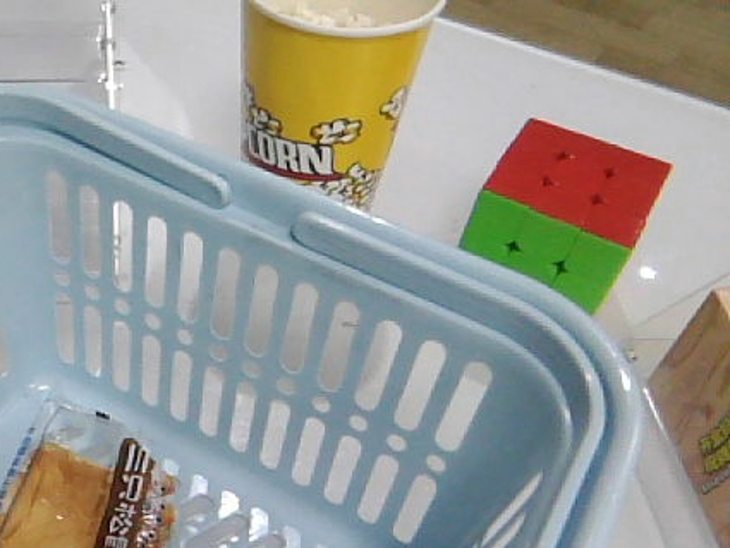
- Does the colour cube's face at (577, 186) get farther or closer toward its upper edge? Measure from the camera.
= Farther.
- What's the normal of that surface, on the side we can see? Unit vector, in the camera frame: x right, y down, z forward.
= [0.17, -0.71, -0.68]
